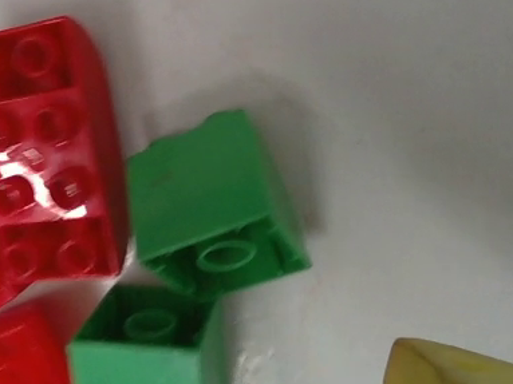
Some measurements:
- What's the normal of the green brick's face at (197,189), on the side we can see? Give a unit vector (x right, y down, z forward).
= (-0.35, -0.47, -0.81)
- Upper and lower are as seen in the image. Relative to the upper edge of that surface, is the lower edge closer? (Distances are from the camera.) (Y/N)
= Y
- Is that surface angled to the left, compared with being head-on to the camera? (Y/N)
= Y
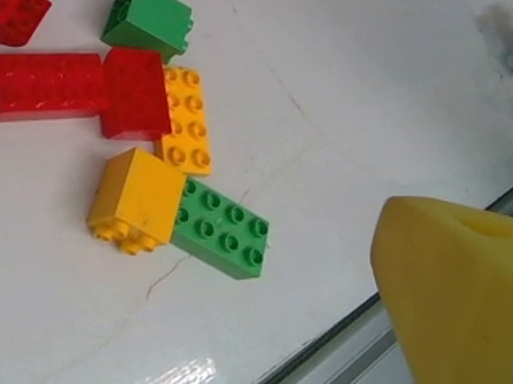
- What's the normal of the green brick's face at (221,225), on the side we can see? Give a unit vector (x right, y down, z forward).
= (0.65, -0.15, -0.75)
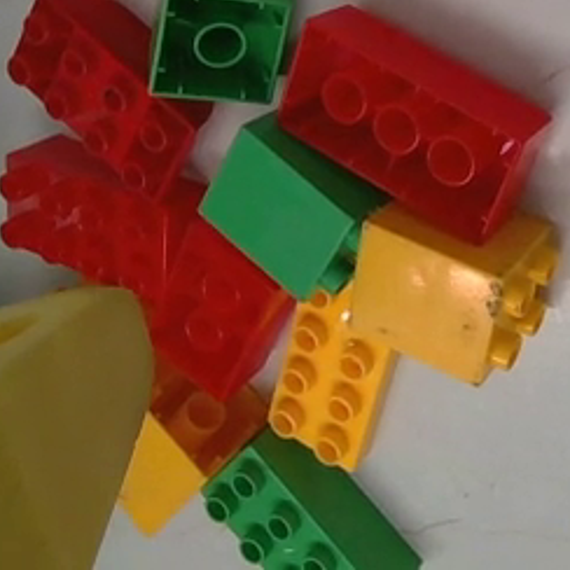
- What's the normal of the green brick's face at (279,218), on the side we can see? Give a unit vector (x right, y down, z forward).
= (-0.58, 0.43, -0.69)
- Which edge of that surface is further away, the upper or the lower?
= lower
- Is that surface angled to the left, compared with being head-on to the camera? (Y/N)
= Y
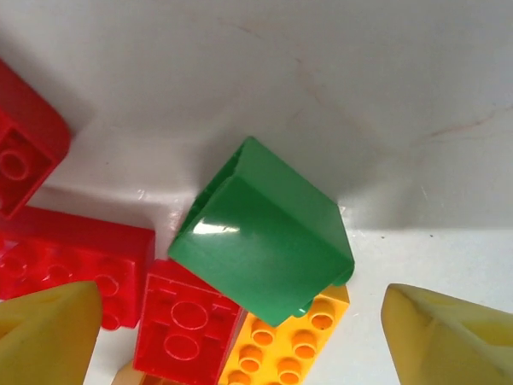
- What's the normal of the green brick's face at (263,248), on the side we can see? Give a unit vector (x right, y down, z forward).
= (-0.07, 0.42, -0.90)
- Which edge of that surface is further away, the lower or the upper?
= lower
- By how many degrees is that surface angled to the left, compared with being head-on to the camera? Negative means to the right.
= 4
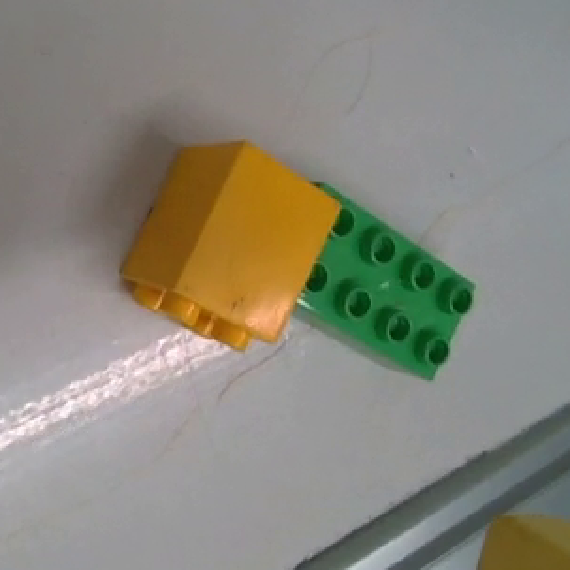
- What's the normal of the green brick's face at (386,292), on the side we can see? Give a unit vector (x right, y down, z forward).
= (0.58, 0.13, -0.81)
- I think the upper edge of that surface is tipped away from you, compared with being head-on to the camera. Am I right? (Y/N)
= N
